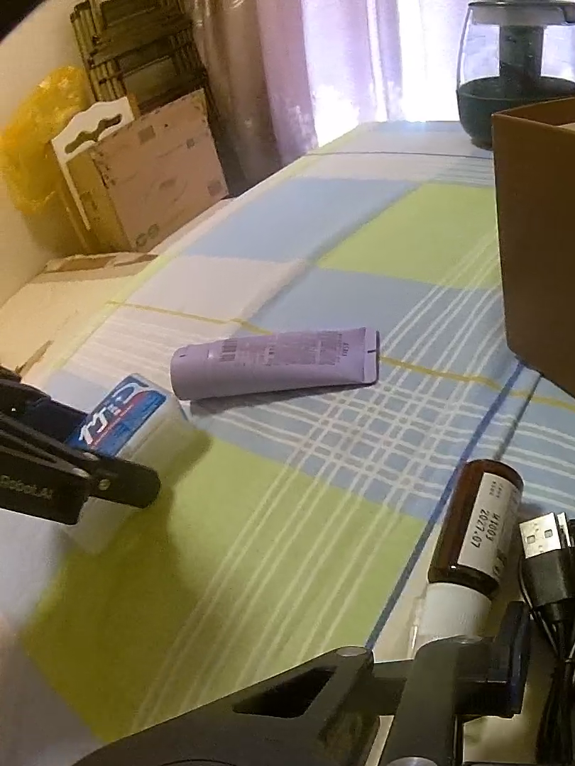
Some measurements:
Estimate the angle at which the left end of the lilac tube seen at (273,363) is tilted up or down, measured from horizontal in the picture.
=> Down by 5°.
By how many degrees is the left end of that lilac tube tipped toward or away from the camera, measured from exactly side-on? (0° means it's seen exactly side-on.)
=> Away from the camera by 11°.
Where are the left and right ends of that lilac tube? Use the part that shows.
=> (170,375) and (377,356)
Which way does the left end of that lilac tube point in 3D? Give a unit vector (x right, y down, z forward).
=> (-0.99, 0.06, 0.16)
